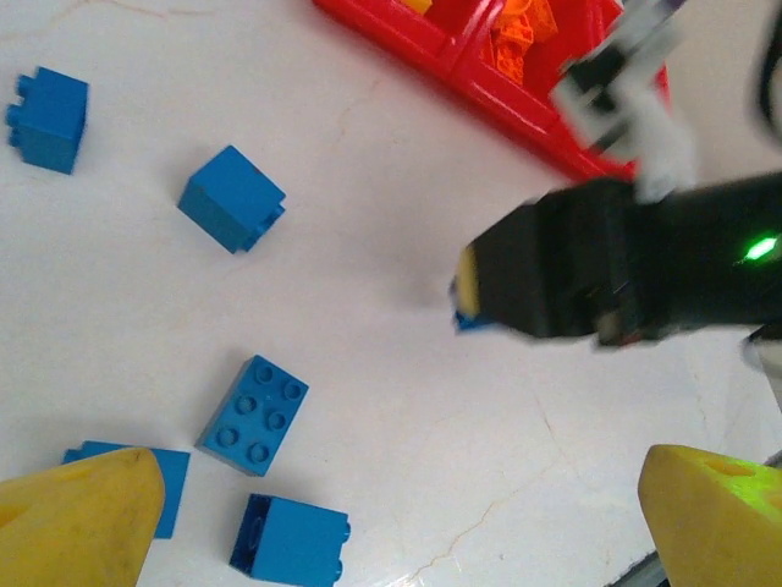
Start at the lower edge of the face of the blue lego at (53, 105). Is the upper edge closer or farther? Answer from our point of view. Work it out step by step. Normal (right, down, forward): x=0.52, y=-0.28, z=-0.80
Result: Farther
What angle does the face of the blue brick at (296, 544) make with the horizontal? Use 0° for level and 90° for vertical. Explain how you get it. Normal (right, down, forward): x=0.56, y=-0.24, z=-0.80
Up: x=0.54, y=-0.29, z=-0.79
Result: 3 deg
